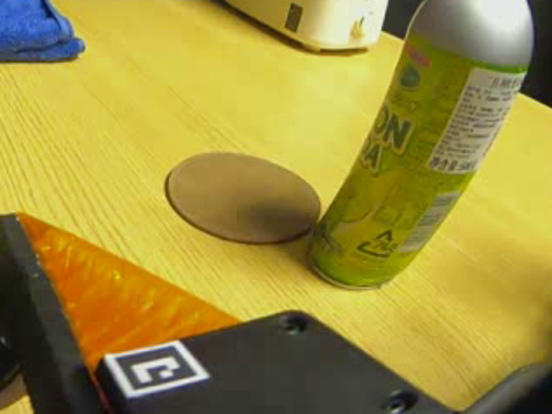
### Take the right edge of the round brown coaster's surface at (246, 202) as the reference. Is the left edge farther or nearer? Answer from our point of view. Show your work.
Normal (right, down, forward): x=0.31, y=-0.79, z=-0.53
Result: Nearer.

